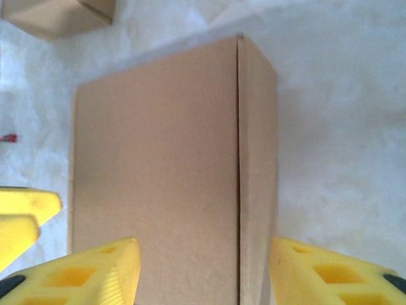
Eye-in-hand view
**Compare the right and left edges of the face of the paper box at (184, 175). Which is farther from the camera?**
Left

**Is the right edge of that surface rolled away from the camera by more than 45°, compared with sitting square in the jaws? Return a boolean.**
False

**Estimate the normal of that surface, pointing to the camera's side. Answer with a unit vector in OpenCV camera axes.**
[-0.55, -0.06, -0.84]

